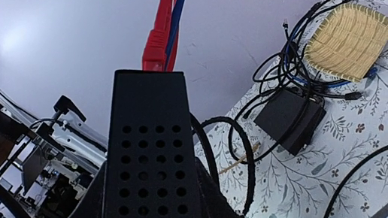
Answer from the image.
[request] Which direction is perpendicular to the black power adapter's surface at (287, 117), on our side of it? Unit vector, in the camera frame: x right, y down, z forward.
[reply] x=-0.76, y=-0.55, z=-0.35
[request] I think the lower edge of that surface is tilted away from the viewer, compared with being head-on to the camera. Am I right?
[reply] no
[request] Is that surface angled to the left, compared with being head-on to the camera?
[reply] yes
